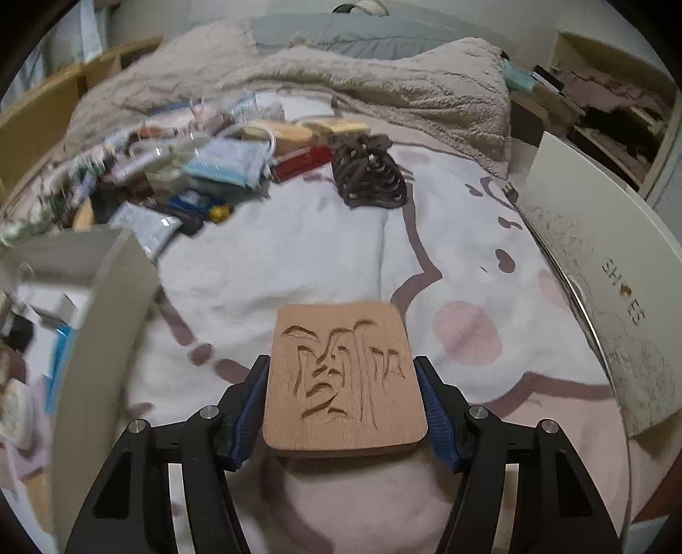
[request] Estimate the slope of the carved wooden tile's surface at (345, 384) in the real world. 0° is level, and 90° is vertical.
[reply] 4 degrees
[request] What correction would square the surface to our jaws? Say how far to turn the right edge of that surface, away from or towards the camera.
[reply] Turn it 1 degree away from the camera
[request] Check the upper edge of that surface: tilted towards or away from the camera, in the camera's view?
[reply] Away
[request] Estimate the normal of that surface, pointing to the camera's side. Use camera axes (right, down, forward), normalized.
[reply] (-0.01, -0.72, -0.69)
